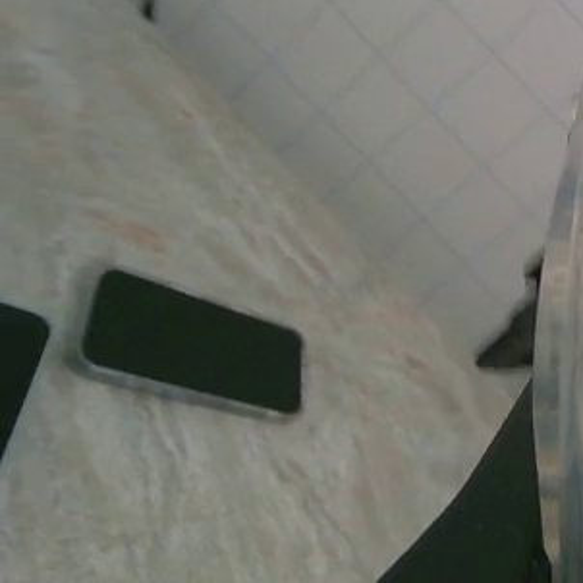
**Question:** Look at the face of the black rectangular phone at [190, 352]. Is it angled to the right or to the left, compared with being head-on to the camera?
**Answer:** to the right

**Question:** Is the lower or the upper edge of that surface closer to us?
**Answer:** the lower edge

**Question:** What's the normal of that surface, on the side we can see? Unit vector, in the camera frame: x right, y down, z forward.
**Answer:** x=0.58, y=-0.51, z=-0.64

